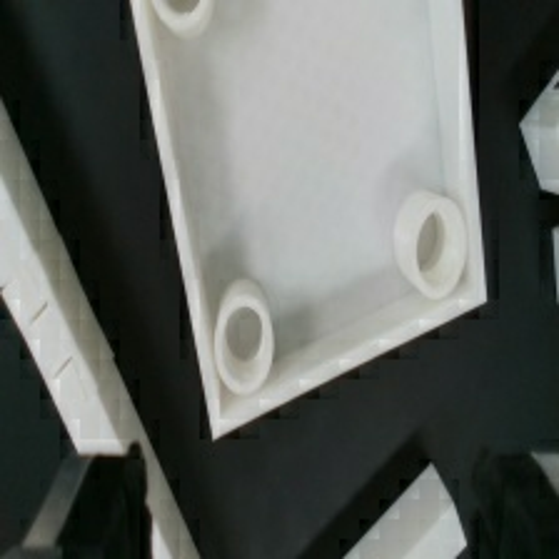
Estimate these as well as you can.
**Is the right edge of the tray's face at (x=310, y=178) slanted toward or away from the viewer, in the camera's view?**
Away

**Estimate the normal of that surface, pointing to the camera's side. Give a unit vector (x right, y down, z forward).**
x=0.11, y=0.21, z=-0.97

